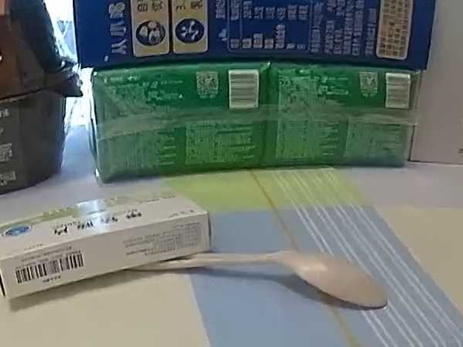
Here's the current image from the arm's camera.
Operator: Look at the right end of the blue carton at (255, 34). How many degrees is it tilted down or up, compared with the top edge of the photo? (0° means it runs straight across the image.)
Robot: 0 degrees.
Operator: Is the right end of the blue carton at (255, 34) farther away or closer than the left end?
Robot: Farther away.
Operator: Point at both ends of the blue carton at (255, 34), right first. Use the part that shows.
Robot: (433, 46) and (77, 48)
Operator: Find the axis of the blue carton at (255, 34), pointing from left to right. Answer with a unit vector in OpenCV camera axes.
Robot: (0.97, -0.08, 0.21)
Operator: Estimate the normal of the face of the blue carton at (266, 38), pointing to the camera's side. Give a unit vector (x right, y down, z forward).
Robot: (0.22, 0.35, -0.91)
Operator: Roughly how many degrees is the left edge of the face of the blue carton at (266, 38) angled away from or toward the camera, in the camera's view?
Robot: Toward the camera by 16 degrees.
